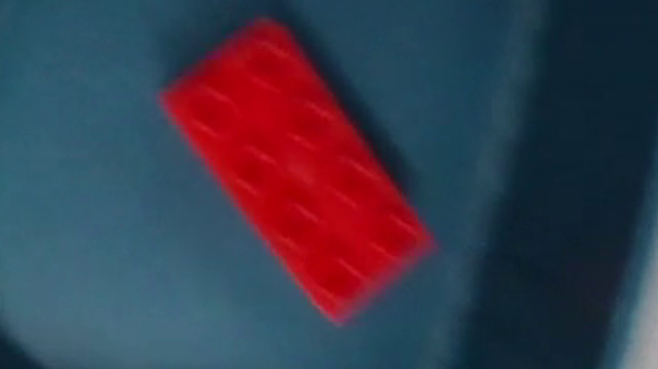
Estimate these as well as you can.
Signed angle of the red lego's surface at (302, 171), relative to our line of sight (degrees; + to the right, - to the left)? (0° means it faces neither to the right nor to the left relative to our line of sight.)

8

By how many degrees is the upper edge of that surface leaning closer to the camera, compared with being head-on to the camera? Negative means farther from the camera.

5

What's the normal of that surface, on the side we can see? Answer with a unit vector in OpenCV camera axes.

x=0.17, y=0.10, z=-0.98

